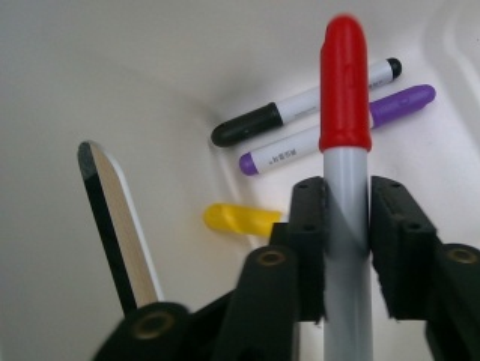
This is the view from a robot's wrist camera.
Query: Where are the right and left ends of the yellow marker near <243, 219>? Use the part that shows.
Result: <280, 224> and <204, 215>
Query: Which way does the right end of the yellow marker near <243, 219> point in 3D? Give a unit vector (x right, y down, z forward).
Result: x=0.98, y=0.13, z=-0.17
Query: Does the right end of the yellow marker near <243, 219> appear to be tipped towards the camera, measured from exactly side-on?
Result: Yep.
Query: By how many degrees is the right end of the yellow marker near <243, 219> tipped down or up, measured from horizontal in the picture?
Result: Down by 7°.
